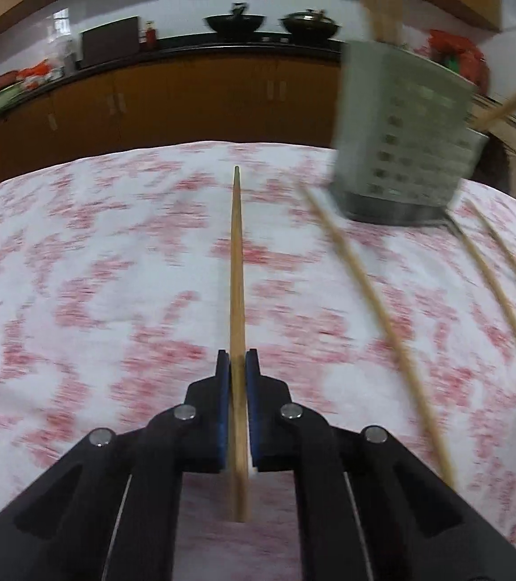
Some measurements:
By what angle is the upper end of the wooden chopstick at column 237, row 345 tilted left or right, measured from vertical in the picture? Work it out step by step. Ends: upper column 236, row 166; lower column 239, row 522
Result: 1° left
